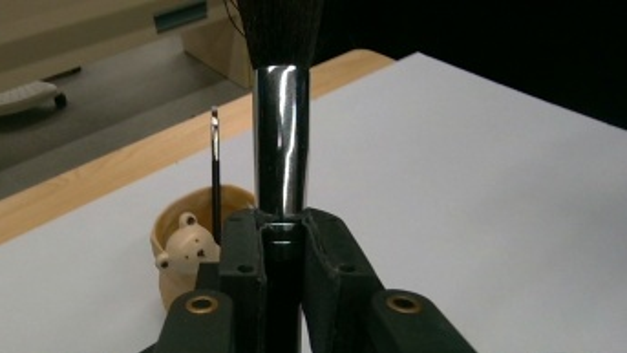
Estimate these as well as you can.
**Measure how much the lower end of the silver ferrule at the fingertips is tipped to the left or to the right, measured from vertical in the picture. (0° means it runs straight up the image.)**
2° to the left

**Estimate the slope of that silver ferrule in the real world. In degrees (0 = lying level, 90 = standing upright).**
50°

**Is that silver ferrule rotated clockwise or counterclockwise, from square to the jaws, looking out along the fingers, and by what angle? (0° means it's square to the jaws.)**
1° clockwise

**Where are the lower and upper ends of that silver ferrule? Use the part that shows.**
x=279, y=218 and x=283, y=66

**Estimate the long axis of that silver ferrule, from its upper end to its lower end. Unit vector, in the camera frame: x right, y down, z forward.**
x=-0.03, y=1.00, z=0.00

